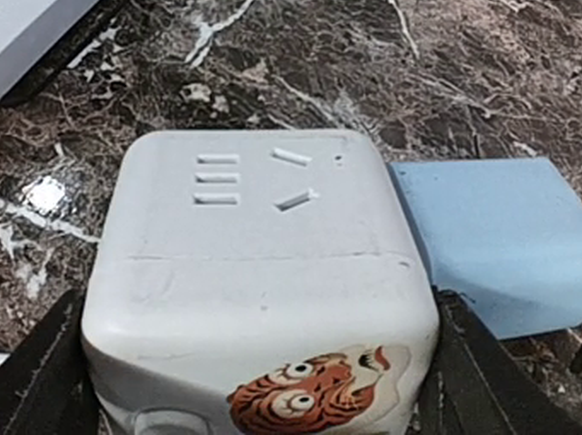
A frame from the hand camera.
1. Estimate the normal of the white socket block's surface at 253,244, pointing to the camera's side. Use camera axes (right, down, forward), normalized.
(0.04, -0.75, -0.66)
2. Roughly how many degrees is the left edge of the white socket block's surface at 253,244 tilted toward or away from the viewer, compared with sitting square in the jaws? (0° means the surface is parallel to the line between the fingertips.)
1° toward
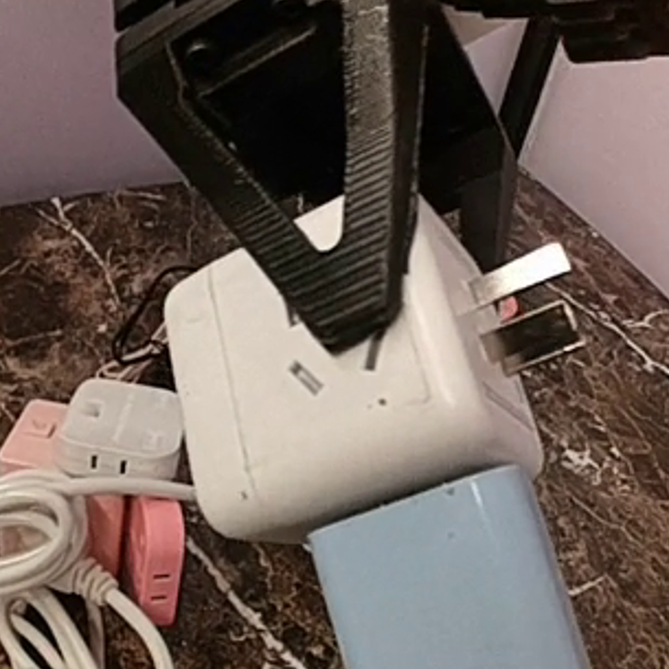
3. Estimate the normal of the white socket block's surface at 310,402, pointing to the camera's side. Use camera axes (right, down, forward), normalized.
(-0.47, -0.26, -0.85)
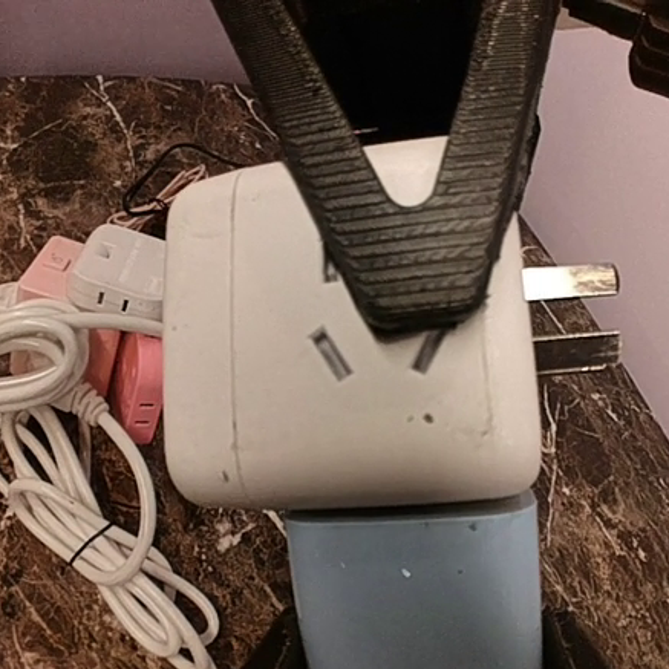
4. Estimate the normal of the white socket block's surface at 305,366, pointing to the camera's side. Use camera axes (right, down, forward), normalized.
(-0.29, -0.18, -0.94)
